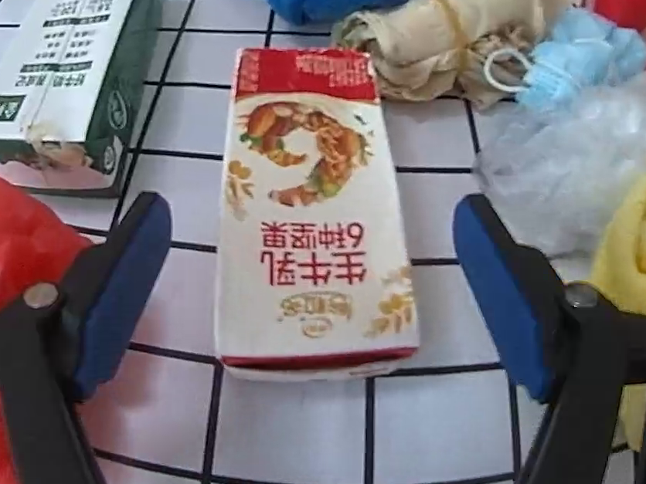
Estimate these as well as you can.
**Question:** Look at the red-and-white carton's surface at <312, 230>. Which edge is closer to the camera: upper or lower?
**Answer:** Lower.

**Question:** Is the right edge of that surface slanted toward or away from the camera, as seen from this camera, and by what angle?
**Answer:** Away by 4 degrees.

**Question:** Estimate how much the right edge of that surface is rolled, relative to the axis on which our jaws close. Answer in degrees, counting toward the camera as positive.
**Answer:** -2

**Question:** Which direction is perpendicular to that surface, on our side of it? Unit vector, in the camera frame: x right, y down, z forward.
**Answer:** x=0.07, y=-0.43, z=-0.90

